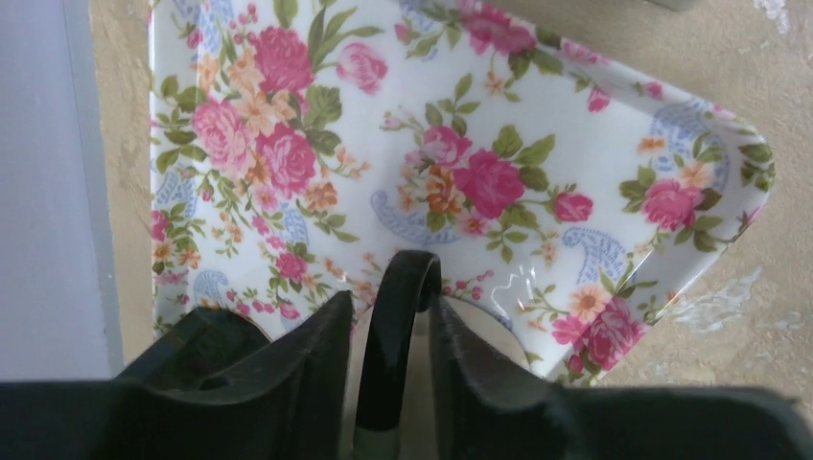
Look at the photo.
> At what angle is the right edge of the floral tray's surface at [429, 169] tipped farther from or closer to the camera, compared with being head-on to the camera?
closer by 17°
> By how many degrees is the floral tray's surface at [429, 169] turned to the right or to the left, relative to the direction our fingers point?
left by 20°
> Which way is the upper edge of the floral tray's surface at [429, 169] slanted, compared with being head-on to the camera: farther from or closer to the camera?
closer
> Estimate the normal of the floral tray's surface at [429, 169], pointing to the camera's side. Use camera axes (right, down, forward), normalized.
(-0.33, 0.44, -0.84)
